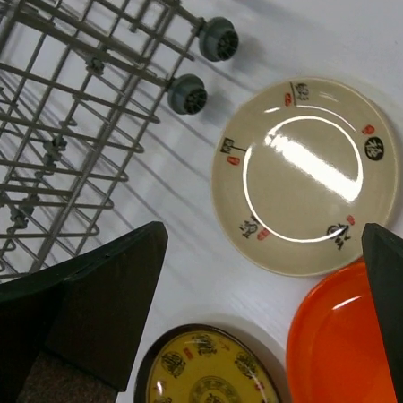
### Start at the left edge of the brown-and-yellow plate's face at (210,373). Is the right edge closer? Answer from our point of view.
yes

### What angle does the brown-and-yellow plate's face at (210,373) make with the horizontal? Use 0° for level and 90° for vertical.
1°

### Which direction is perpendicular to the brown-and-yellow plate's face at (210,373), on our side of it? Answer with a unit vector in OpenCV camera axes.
(-0.59, -0.03, -0.81)

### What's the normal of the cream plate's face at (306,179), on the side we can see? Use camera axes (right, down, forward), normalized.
(-0.58, -0.02, -0.81)

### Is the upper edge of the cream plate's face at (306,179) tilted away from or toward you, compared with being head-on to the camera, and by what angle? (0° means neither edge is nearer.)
5° away

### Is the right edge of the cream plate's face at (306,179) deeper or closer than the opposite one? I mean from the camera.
closer

